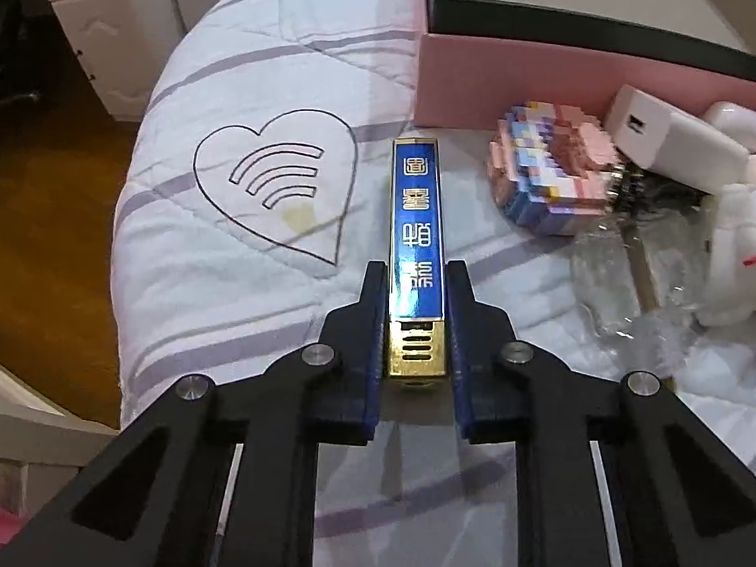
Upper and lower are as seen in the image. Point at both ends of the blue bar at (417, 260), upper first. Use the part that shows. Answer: (414, 137) and (419, 382)
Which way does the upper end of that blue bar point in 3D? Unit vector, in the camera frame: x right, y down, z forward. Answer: (0.03, -0.91, 0.41)
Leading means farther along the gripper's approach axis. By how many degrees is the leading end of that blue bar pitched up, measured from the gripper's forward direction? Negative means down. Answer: 34
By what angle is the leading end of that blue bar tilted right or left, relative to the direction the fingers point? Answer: Left by 1°
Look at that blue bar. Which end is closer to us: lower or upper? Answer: Lower
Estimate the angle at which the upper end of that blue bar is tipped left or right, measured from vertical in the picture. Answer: Left by 1°
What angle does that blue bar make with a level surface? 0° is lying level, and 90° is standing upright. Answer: 4°
